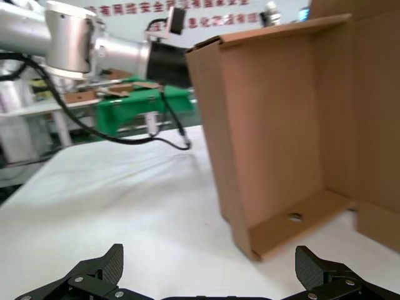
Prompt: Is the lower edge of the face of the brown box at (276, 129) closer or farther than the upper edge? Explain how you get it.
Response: Normal (right, down, forward): (0.41, 0.19, -0.89)
Result: farther

